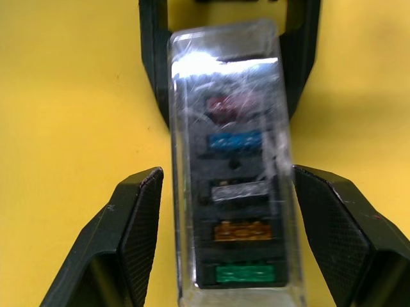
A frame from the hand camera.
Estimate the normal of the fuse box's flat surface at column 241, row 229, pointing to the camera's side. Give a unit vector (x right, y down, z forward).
(-0.09, -0.14, -0.99)
